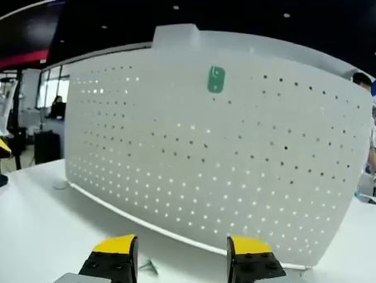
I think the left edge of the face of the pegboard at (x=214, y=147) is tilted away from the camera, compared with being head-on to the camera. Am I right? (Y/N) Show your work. Normal (right, down, forward): x=-0.34, y=0.09, z=-0.93
Result: Y
